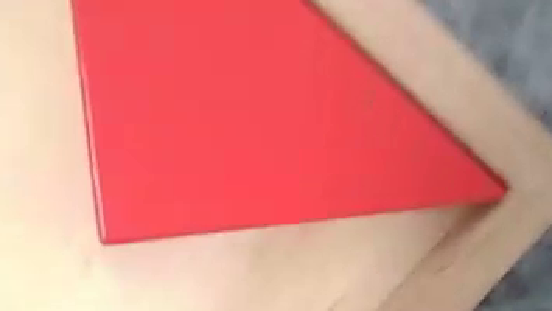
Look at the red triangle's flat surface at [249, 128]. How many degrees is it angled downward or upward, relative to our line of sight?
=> Up by 6 degrees.
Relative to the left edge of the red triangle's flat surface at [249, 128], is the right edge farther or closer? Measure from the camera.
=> Farther.
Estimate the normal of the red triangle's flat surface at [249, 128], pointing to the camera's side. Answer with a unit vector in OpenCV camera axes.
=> (0.24, -0.06, -0.97)
